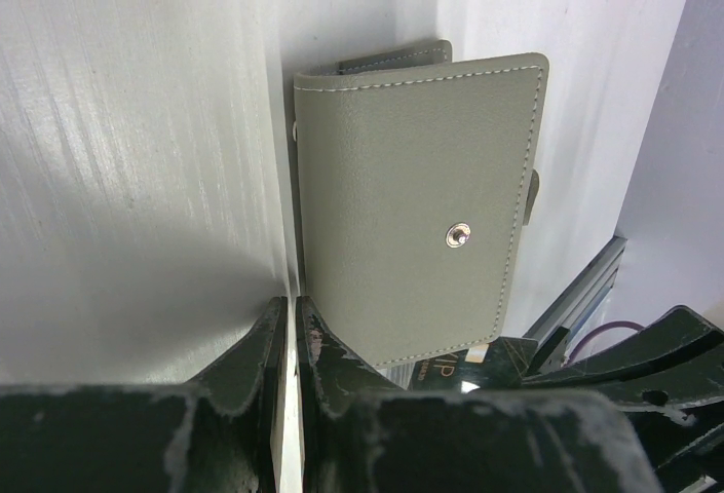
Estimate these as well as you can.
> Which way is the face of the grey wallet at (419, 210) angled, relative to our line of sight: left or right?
Right.
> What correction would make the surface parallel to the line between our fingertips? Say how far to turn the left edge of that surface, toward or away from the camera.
Turn it away from the camera by 16 degrees.
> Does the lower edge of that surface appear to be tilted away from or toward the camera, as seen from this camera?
Away from the camera.
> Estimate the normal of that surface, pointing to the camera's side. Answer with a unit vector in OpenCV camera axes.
[0.40, 0.45, -0.80]
